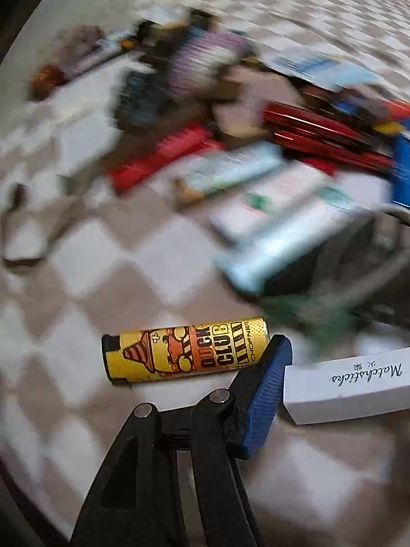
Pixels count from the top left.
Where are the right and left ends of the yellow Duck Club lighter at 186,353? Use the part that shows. 270,336 and 103,364
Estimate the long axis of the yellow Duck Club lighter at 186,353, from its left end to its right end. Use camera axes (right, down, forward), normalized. [0.98, -0.16, -0.11]
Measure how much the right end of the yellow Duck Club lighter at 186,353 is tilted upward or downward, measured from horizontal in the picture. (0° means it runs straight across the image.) up by 10 deg
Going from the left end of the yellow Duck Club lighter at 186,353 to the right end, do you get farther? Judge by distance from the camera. no
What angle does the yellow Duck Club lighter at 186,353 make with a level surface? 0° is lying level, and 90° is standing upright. 0 deg
